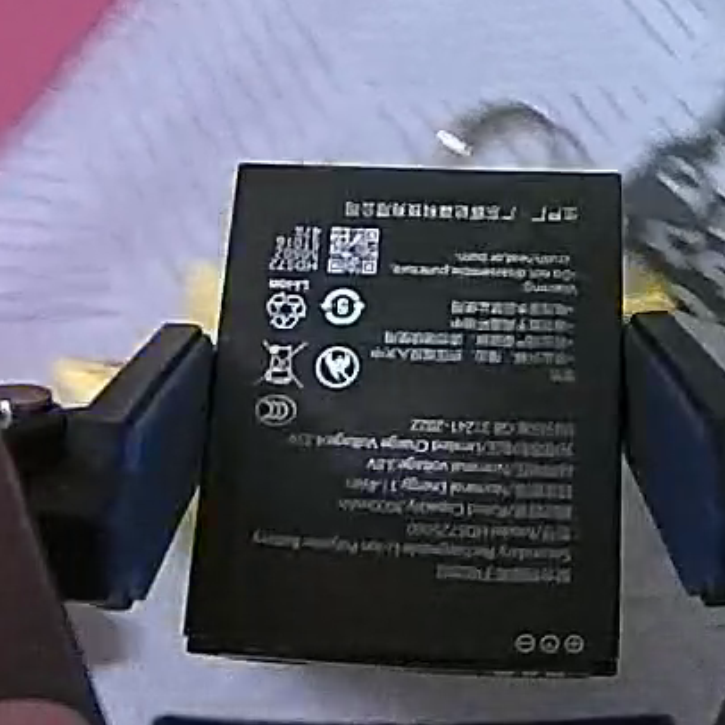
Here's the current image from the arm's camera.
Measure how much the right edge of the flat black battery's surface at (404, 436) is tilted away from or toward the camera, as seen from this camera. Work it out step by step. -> Normal (right, down, forward): [-0.14, -0.30, -0.94]
Result: Toward by 6 degrees.
